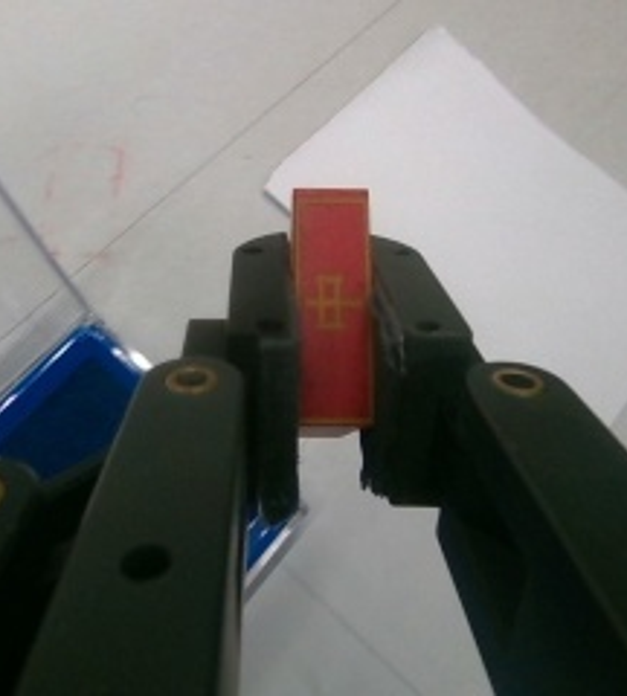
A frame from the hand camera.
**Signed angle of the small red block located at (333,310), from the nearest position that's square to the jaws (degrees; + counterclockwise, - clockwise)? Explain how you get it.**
Ends: upper (324,188); lower (342,430)
Axis, lower to upper (right, down, forward): (-0.07, -0.99, 0.09)
Fingers: (-0.06, -0.30, 0.95)
Result: 4

